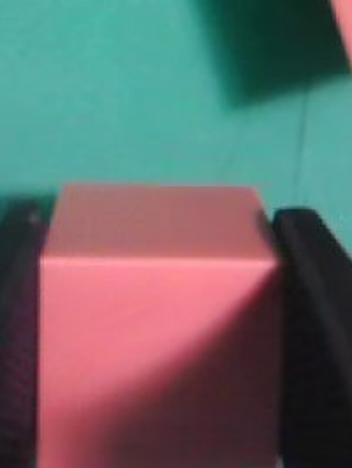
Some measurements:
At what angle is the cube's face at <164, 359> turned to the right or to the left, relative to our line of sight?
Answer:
to the right by 2°
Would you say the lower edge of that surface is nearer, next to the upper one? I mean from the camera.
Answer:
no
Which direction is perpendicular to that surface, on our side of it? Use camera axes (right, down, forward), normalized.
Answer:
[0.04, 0.35, -0.94]
